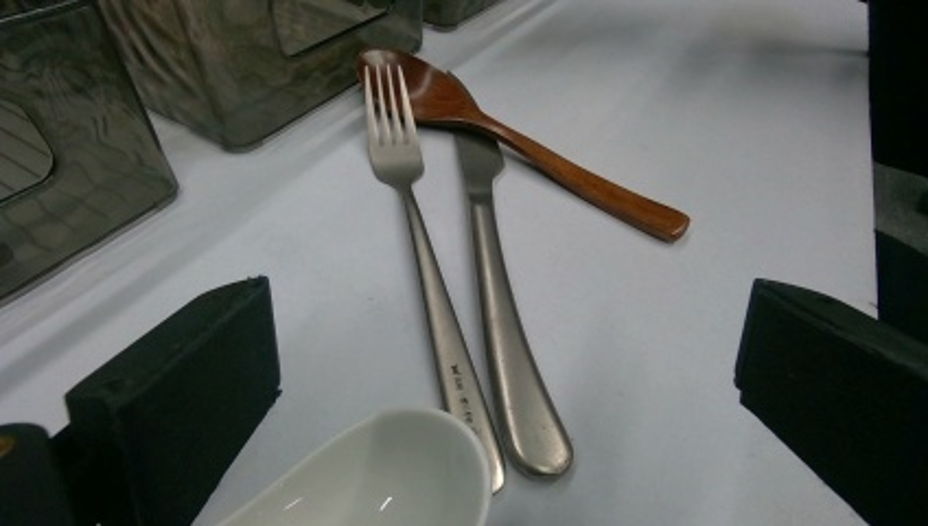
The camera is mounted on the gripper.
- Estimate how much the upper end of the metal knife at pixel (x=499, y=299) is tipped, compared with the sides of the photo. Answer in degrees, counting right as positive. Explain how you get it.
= Ends: upper (x=467, y=130); lower (x=534, y=480)
Result: -11
